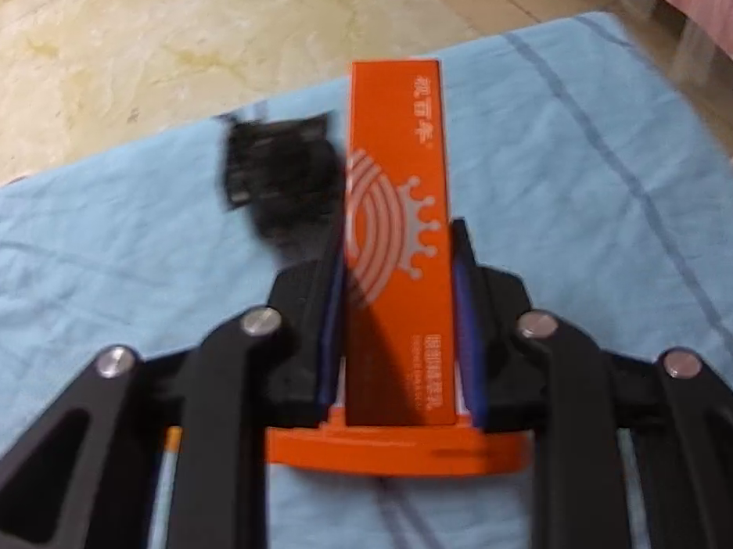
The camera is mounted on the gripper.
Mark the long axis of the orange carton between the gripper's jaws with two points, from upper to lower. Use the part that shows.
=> (396, 60) and (403, 427)
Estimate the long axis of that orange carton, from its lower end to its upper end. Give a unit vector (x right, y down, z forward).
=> x=0.01, y=-0.99, z=0.17
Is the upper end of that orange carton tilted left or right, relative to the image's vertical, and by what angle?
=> left by 1°
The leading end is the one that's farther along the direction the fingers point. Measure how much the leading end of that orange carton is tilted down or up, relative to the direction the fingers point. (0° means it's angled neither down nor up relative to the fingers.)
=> up by 47°
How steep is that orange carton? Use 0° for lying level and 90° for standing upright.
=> 9°
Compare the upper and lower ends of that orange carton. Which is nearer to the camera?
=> the lower end
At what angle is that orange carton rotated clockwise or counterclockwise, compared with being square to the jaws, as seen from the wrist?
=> counterclockwise by 1°
